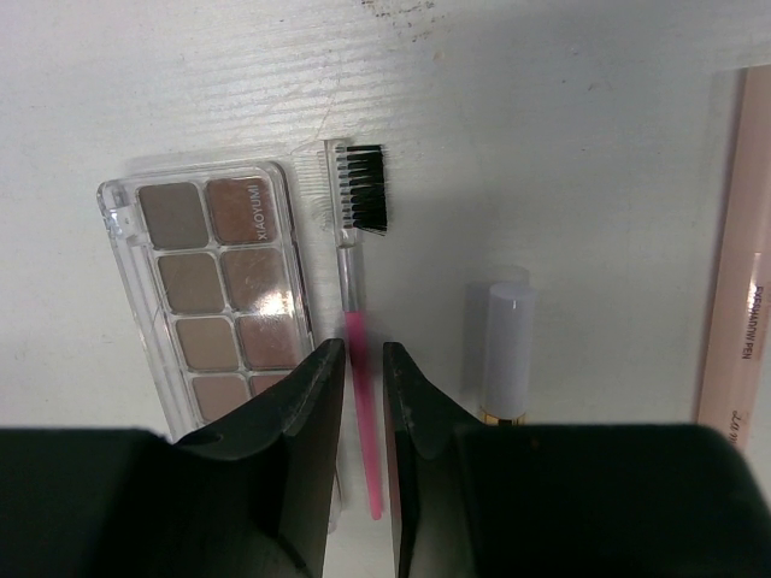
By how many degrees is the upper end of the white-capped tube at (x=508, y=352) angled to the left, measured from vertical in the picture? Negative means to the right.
-5
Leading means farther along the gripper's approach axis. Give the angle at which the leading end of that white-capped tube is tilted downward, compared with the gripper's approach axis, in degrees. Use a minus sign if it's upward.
-60
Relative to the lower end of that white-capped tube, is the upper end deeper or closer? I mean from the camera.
closer
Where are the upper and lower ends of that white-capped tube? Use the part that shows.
(x=514, y=281) and (x=502, y=424)
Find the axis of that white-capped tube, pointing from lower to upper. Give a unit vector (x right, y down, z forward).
(-0.02, -0.94, -0.34)
